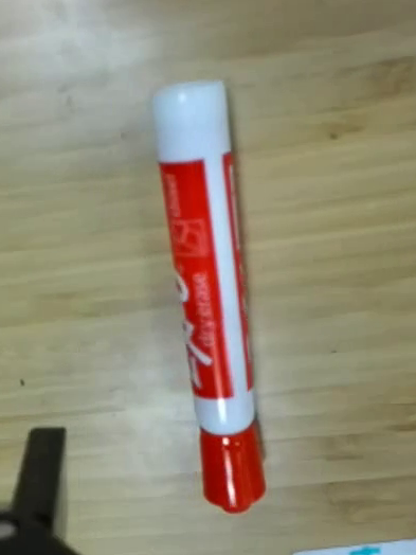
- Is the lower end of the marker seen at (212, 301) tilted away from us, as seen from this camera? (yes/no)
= yes
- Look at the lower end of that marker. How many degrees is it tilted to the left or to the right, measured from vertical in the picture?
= right by 6 deg
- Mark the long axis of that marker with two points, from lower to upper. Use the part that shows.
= (234, 512) and (189, 82)
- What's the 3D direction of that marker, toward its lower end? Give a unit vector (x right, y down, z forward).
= x=0.11, y=0.94, z=0.33
